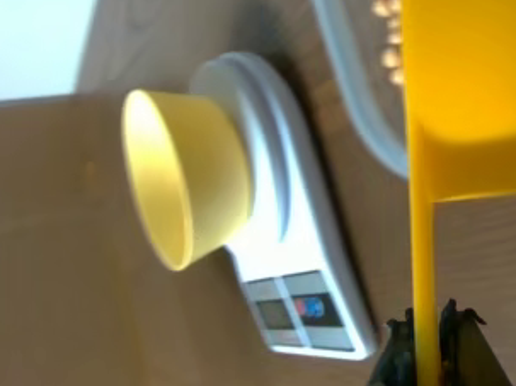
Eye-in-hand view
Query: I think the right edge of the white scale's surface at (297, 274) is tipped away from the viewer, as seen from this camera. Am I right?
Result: nope
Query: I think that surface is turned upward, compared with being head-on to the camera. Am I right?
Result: nope
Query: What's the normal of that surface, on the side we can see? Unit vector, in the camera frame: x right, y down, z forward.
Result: (-0.87, 0.30, -0.40)
